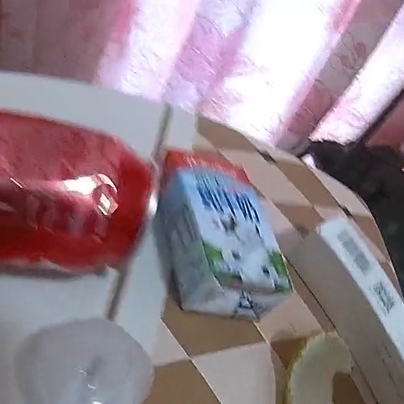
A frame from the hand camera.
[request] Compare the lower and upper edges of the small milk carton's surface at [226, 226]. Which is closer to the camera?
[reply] The lower edge.
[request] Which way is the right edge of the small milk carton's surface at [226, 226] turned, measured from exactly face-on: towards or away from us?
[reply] Away from us.
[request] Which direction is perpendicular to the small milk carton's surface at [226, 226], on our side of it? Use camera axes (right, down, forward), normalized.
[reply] [0.42, -0.69, -0.59]
